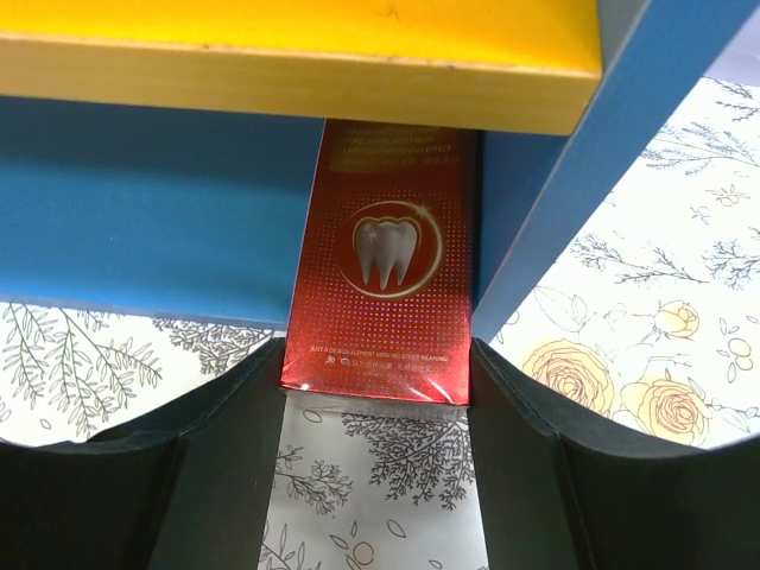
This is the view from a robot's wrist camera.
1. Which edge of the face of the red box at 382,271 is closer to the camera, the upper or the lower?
The lower edge
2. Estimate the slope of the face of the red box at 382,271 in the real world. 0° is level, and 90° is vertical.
1 degree
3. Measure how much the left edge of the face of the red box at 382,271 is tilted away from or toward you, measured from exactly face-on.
0 degrees
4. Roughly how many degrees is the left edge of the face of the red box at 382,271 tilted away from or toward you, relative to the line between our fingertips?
0 degrees
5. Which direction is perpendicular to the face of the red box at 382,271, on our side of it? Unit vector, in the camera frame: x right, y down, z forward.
x=-0.01, y=-0.36, z=-0.93
